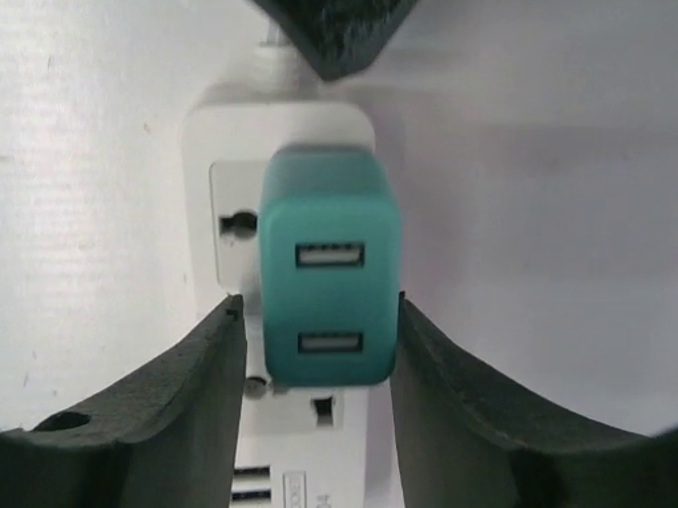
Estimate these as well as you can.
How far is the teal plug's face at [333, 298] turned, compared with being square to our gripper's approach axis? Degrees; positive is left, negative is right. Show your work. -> Normal (right, down, forward): (0.05, 0.32, -0.95)
Fingers: (-0.02, -0.79, 0.61)
Result: -1
